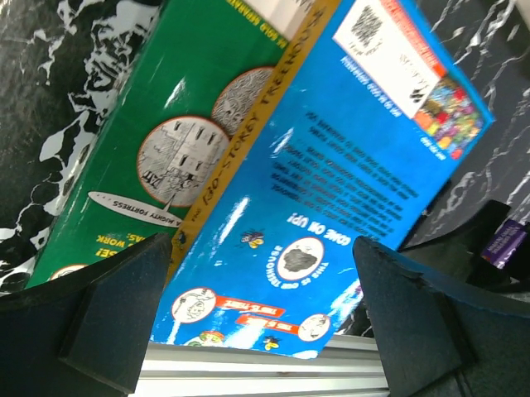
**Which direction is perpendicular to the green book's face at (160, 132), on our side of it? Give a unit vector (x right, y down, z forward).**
[0.38, 0.45, -0.81]

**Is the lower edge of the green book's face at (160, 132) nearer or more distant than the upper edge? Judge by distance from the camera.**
More distant.

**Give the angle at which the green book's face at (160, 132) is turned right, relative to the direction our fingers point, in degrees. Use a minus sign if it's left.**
24

